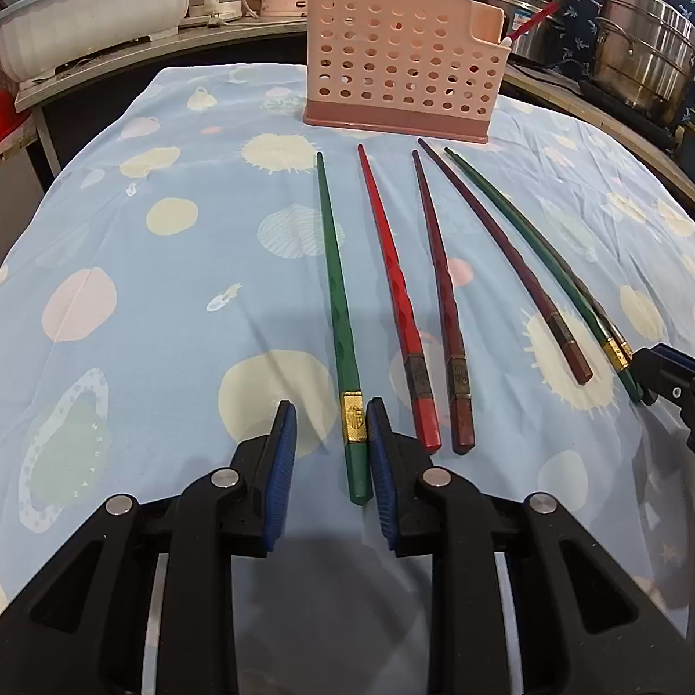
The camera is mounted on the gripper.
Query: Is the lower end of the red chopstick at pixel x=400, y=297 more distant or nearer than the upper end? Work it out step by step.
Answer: Ends: lower x=431, y=453; upper x=359, y=144
Axis, upper to lower (right, down, forward): [0.08, 0.83, -0.55]
Result: Nearer
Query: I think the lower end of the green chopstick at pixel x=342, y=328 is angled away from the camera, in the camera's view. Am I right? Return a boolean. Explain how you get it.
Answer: Ends: lower x=363, y=504; upper x=319, y=152
Axis, upper to lower (right, down, forward): [0.11, 0.82, -0.56]
Result: False
